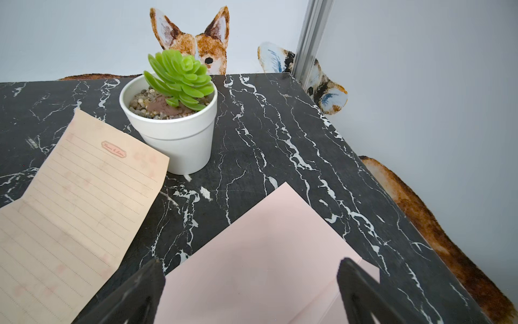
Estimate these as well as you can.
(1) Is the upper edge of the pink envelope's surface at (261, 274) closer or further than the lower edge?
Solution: further
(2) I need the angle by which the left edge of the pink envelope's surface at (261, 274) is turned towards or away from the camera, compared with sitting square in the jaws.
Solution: towards by 6 degrees
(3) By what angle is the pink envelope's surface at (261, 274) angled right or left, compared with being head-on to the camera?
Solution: right by 9 degrees
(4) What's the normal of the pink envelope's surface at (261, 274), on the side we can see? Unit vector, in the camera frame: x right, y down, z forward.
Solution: x=0.14, y=-0.64, z=-0.76
